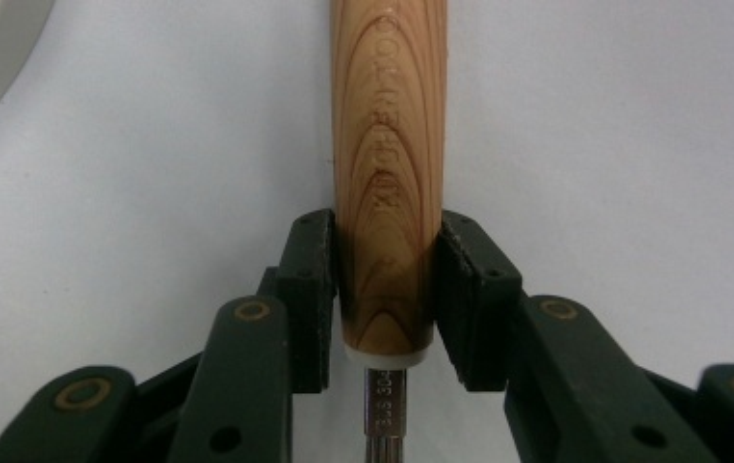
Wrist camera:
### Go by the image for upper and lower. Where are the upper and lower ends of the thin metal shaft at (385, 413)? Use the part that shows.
(386, 367) and (384, 462)

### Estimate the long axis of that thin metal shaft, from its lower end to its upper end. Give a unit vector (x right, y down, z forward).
[0.01, -0.95, -0.31]

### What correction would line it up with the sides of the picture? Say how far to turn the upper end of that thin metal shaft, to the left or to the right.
turn it left by 2°

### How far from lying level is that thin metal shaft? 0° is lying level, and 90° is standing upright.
3°

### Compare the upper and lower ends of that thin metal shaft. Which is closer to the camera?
upper

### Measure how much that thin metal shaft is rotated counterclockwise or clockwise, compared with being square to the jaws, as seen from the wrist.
0°

